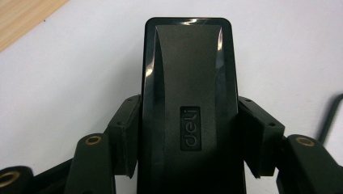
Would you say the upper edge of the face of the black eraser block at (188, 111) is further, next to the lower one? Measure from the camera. yes
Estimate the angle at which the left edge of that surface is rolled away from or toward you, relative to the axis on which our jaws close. 0°
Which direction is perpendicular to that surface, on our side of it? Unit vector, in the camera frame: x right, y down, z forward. (0.01, -0.29, -0.96)
